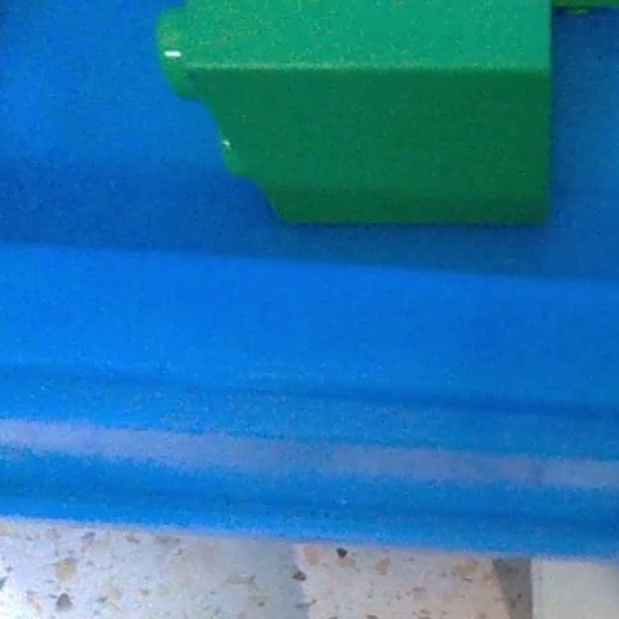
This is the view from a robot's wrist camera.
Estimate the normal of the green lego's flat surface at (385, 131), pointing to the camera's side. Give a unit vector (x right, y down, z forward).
[-0.12, 0.91, -0.41]
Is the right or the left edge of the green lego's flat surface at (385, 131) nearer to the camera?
the right edge
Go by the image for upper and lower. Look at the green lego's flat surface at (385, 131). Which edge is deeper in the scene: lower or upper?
the lower edge
